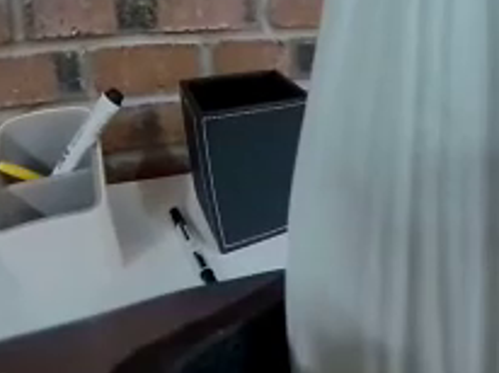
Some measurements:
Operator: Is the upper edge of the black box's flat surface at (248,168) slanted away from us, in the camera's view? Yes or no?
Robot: no
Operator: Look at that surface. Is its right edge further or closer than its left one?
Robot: further
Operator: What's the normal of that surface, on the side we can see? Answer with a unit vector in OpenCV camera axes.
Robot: (0.28, 0.49, -0.83)
